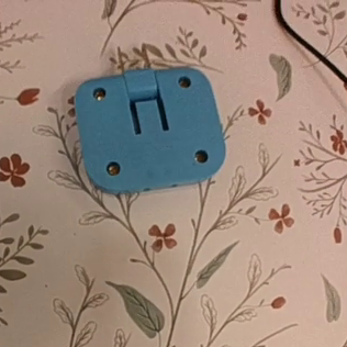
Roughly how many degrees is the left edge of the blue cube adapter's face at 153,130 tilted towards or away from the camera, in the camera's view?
towards by 6°
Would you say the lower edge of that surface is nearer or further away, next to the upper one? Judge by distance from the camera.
nearer
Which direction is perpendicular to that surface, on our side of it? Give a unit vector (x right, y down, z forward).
(0.16, -0.18, -0.97)
